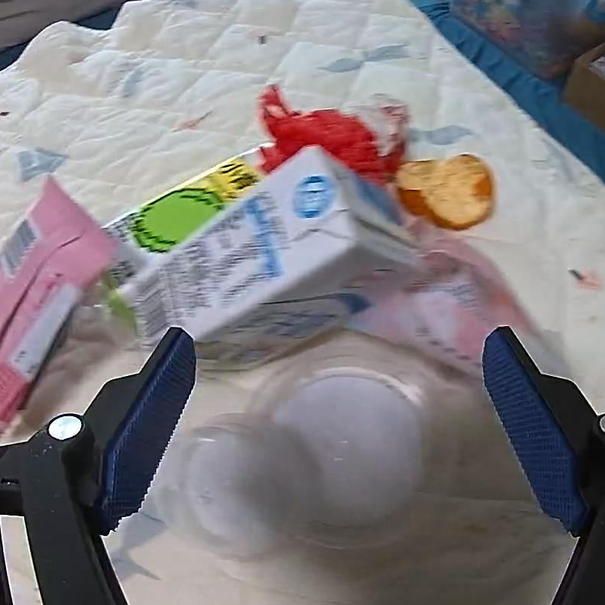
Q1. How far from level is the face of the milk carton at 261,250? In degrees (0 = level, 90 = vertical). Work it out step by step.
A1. Normal (right, down, forward): x=-0.55, y=-0.07, z=-0.83
Up: x=-0.03, y=-0.48, z=-0.88
Result: 39°

